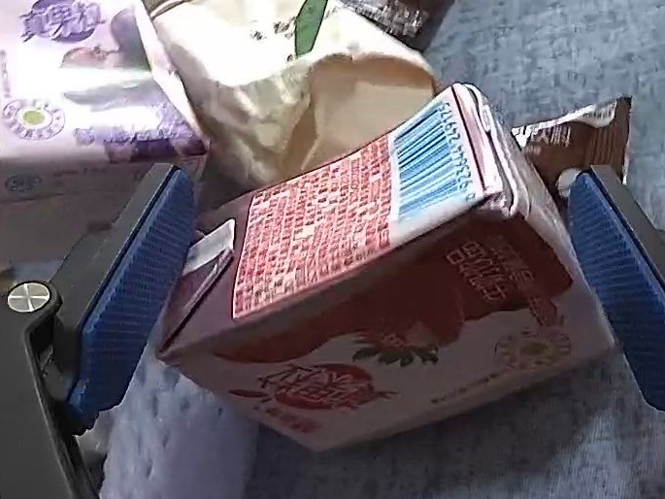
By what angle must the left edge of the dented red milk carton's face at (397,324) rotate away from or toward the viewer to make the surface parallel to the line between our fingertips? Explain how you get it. Normal (right, down, forward): (0.03, 0.70, -0.72)
Line between the fingertips: (1.00, 0.01, -0.06)
Result: Turn it 5° away from the viewer
